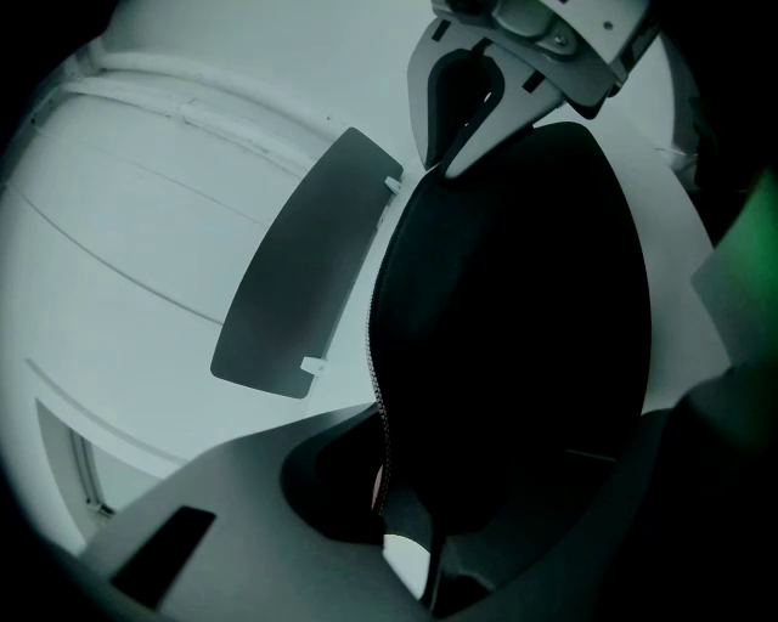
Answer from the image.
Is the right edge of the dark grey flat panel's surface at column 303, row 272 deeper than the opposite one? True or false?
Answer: True
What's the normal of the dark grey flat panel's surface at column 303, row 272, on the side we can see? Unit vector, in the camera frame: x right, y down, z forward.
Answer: [0.58, 0.03, -0.81]
